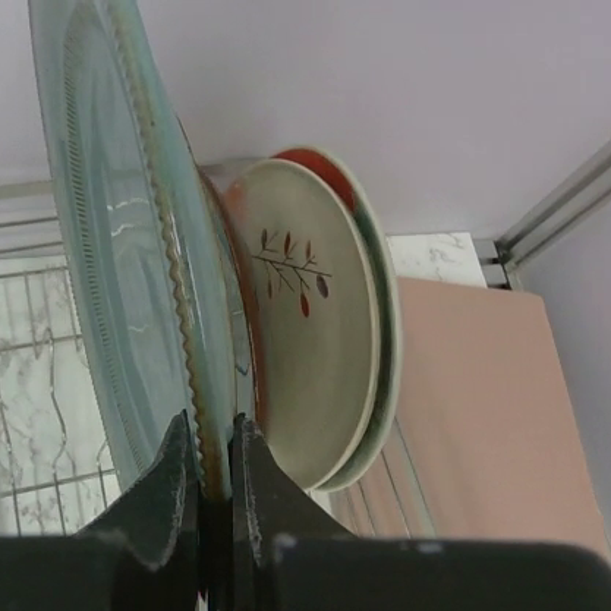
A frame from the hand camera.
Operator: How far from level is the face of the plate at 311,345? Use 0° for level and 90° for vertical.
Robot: 72 deg
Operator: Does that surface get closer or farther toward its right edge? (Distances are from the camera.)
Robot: Closer
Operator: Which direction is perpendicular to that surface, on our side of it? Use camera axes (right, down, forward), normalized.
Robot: [-0.81, -0.02, -0.59]
